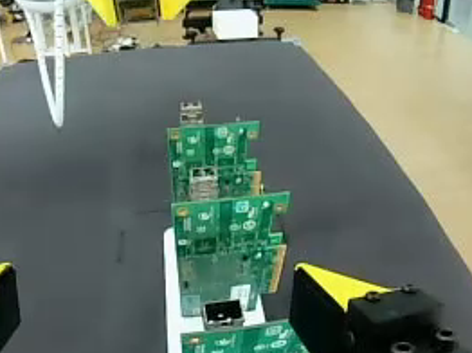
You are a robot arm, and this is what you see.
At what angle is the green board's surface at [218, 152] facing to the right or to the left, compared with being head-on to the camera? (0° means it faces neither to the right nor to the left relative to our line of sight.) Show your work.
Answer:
Normal (right, down, forward): [0.18, 0.61, -0.77]
Result: 10 degrees to the right
